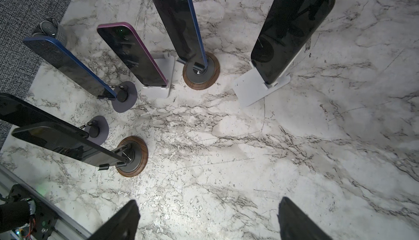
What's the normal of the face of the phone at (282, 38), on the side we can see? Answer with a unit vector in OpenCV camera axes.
(-0.90, 0.38, -0.19)
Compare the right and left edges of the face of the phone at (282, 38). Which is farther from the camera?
Left
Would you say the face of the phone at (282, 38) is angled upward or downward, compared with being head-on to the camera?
Down
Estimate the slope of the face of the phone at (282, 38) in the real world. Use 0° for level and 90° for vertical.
74°
